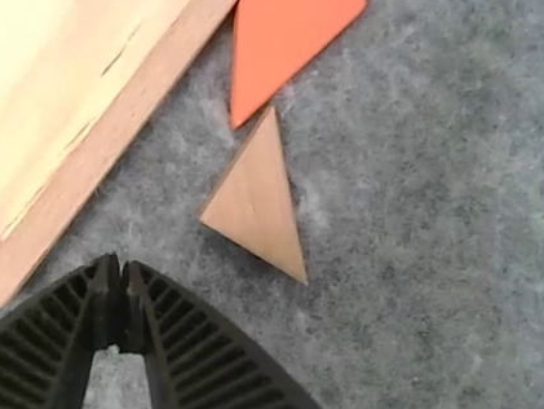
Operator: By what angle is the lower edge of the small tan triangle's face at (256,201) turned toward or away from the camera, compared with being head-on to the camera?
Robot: 6 deg away
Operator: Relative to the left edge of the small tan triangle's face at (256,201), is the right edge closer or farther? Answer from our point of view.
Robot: farther
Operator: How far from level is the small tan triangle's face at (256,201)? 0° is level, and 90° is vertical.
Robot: 7 deg
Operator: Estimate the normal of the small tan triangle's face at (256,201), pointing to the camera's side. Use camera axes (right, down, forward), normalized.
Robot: (0.23, 0.11, -0.97)
